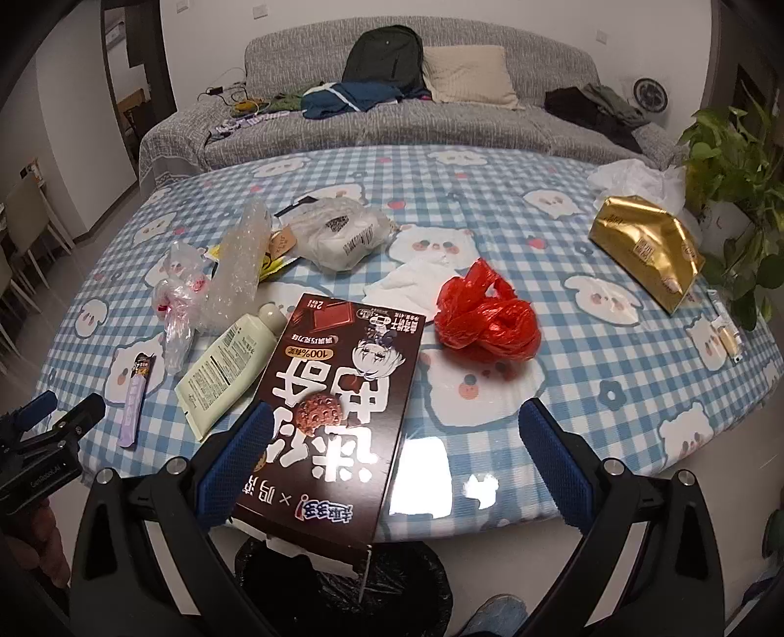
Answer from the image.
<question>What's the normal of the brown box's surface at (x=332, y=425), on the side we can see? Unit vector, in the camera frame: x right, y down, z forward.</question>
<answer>x=-0.01, y=-0.60, z=-0.80</answer>
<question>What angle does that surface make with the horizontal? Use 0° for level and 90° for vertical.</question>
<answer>1°</answer>
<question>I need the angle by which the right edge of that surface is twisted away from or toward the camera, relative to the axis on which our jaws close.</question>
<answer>0°</answer>
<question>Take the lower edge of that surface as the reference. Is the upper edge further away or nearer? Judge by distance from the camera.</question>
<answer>Further away</answer>
